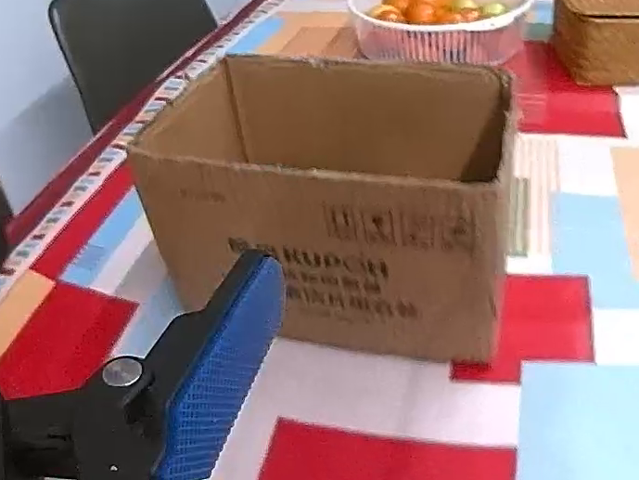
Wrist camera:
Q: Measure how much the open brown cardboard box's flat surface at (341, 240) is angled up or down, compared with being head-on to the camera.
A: 44 degrees down.
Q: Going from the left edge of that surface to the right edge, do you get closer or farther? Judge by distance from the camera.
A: Closer.
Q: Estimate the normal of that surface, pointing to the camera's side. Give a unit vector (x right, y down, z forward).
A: (-0.33, 0.66, -0.67)
